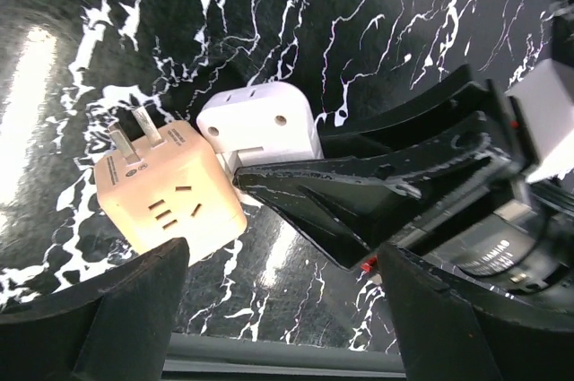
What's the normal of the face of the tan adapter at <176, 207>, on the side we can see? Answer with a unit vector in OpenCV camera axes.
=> [0.36, 0.35, -0.86]
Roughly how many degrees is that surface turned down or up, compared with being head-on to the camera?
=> Down by 23°.
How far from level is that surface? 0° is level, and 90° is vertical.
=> 2°.
